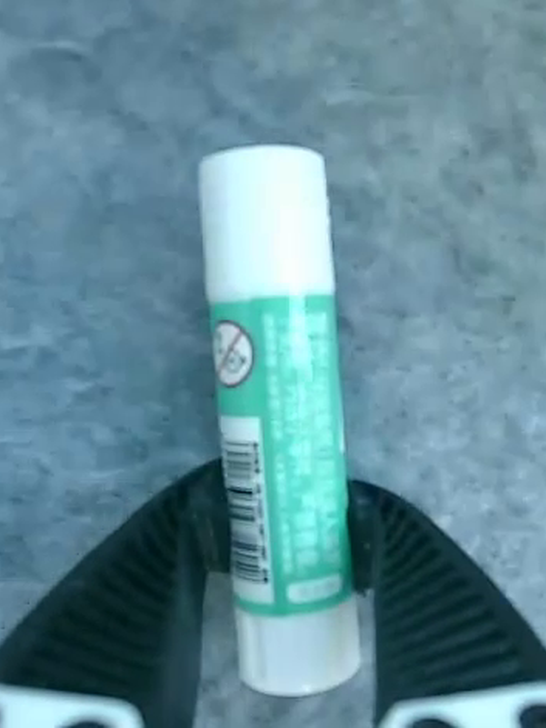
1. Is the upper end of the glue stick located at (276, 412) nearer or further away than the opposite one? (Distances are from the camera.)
Nearer
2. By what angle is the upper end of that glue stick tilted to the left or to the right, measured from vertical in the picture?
5 degrees left
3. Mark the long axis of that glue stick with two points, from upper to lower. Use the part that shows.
(254, 147) and (299, 695)
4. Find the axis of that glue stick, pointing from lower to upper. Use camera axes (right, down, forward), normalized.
(-0.08, -0.99, -0.08)
